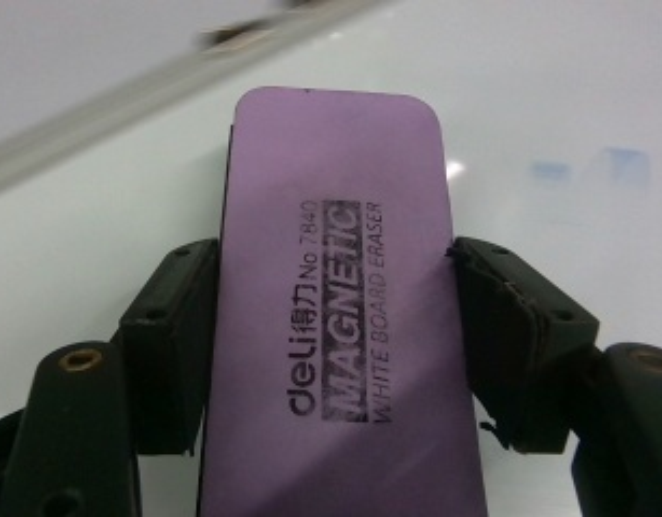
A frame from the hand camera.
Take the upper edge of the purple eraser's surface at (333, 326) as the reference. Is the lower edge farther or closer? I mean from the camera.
closer
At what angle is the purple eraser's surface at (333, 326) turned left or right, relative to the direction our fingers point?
4 deg right
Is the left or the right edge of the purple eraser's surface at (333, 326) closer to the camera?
left
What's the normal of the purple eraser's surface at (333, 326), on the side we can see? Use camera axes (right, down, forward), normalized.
x=0.14, y=-0.39, z=-0.91
